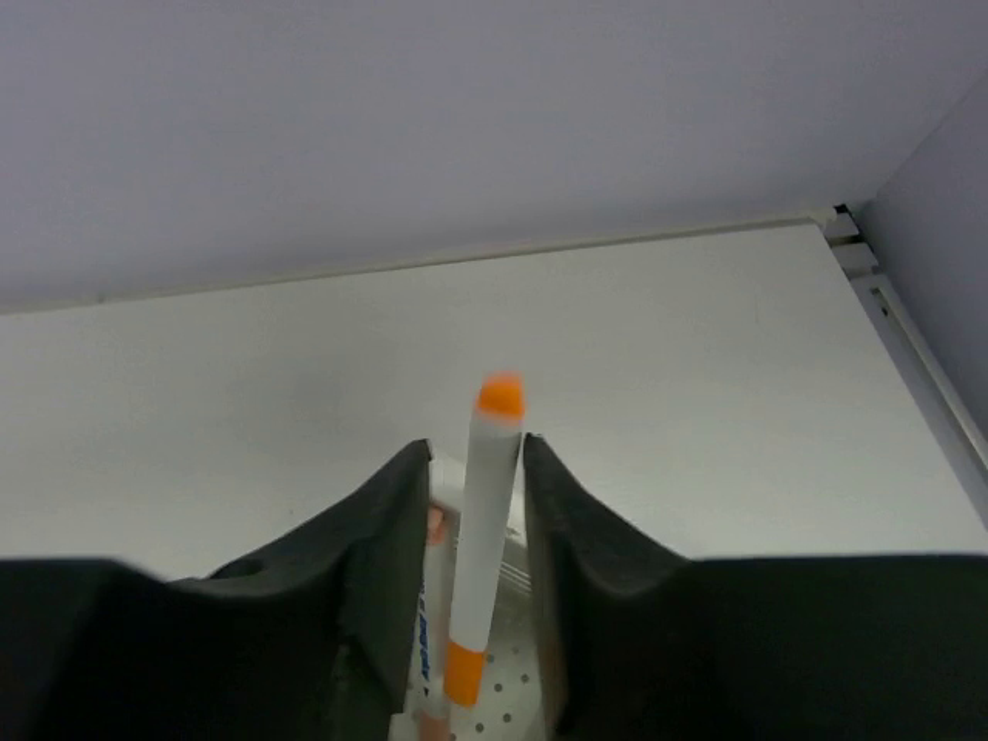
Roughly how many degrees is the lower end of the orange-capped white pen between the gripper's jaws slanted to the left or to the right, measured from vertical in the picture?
8° left

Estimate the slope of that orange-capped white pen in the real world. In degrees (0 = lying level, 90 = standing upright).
44°

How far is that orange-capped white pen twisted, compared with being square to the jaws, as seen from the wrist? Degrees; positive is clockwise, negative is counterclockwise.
10

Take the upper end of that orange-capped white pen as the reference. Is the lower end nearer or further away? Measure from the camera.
Further away

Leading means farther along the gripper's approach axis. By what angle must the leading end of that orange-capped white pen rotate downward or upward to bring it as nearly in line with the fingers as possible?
Turn it 55° down

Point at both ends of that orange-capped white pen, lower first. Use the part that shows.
(457,719) and (506,373)

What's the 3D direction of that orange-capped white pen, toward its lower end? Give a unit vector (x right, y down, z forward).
(-0.13, 0.96, 0.26)

